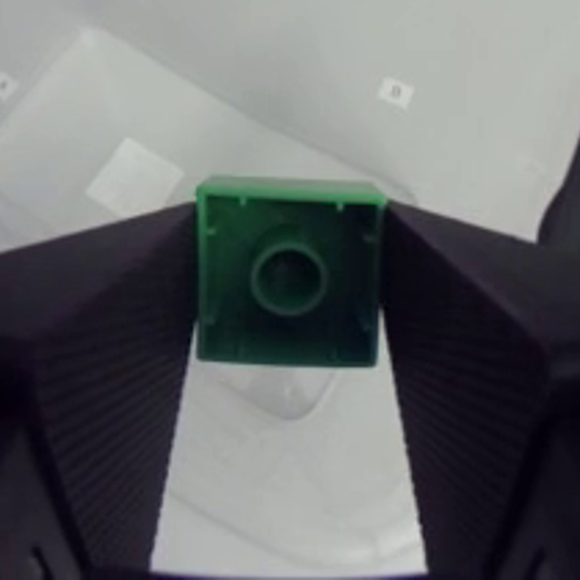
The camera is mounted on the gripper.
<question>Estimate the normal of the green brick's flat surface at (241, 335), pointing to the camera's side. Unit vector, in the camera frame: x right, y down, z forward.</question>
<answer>[-0.03, 0.40, -0.91]</answer>
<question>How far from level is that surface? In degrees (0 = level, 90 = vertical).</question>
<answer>35°.</answer>
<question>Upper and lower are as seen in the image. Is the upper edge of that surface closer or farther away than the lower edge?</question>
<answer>Closer.</answer>
